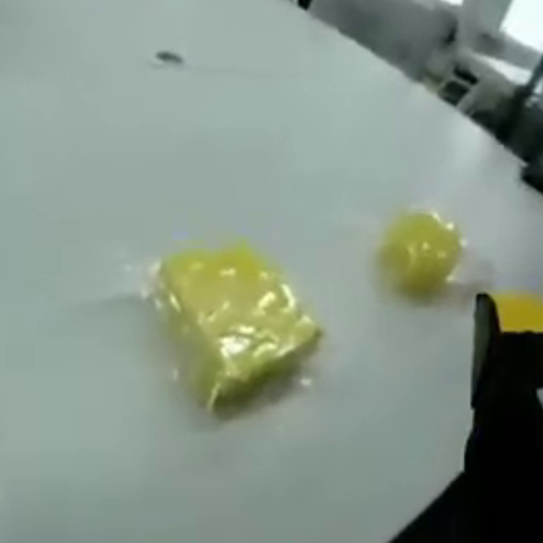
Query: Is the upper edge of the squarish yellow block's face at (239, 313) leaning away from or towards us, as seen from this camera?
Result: Away from us.
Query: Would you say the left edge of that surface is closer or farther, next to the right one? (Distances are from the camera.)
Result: Closer.
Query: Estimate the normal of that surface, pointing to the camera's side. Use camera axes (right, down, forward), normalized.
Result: (0.37, -0.61, -0.70)
